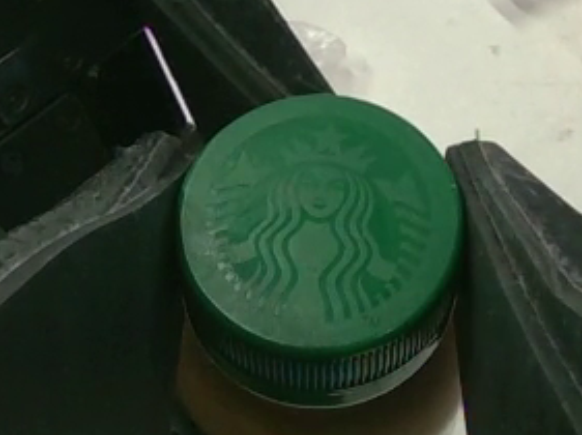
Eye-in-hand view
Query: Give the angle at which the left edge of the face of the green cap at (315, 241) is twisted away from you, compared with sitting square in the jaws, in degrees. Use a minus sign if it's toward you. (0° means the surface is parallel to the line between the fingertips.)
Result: 1
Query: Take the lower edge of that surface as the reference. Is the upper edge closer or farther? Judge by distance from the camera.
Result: Farther.
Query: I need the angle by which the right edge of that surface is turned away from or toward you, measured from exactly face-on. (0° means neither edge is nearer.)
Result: Toward me by 2 degrees.
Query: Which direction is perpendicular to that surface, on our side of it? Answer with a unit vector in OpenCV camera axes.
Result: (-0.05, -0.45, -0.89)
